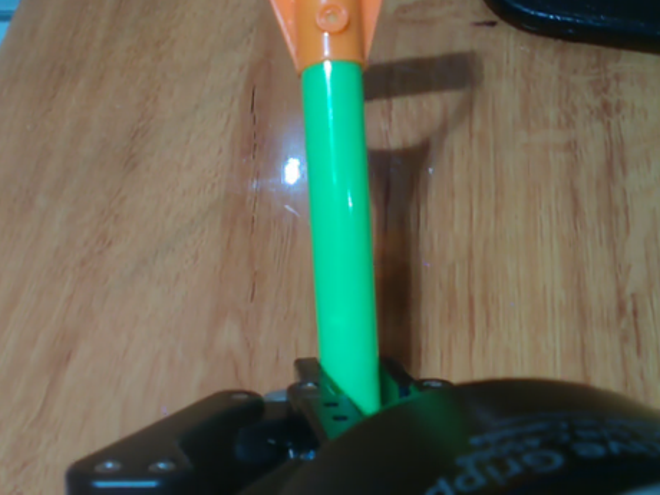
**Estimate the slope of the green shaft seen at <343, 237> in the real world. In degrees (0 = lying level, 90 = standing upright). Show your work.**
Ends: upper <333, 61>; lower <353, 414>
Axis, lower to upper (right, down, forward): (-0.05, -1.00, 0.02)
Up: (-0.07, -0.44, -0.89)
Result: 25 degrees

